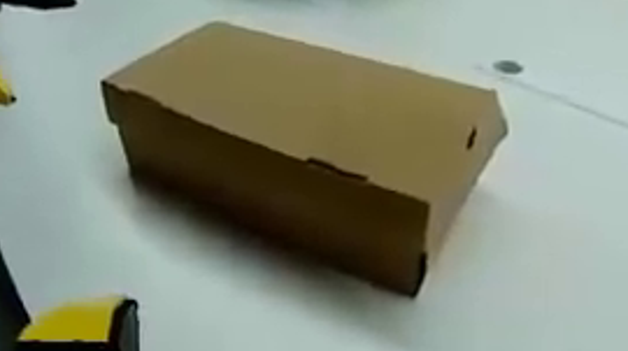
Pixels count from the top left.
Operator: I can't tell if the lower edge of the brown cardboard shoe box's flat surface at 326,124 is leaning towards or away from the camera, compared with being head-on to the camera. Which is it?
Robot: towards
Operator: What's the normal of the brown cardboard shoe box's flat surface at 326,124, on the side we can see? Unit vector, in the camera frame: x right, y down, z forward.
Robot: (-0.03, -0.78, -0.63)
